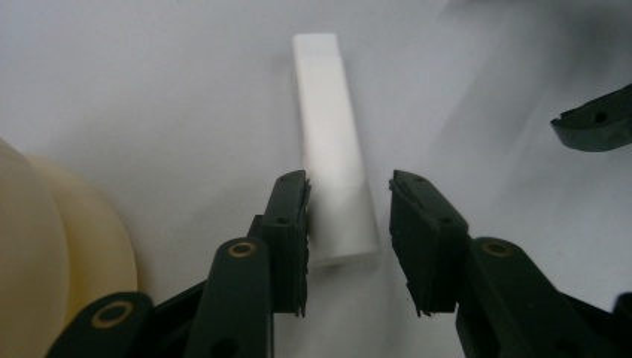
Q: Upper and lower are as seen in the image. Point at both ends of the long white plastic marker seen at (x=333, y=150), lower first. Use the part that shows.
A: (x=348, y=262) and (x=316, y=31)
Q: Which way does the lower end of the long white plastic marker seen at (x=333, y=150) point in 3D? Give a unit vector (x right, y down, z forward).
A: x=0.10, y=0.92, z=-0.39
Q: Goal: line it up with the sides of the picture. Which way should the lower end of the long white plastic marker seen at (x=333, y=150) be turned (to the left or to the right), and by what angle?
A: Turn it left by 8 deg
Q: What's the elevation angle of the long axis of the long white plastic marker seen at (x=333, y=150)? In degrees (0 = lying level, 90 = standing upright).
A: 4 deg
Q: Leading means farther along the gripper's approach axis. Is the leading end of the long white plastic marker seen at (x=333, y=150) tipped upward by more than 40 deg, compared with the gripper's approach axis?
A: Yes
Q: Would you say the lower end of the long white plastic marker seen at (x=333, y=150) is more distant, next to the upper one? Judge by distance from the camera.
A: No
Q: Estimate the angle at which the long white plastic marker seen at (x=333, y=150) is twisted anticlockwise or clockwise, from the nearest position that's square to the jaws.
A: Anticlockwise by 8 deg
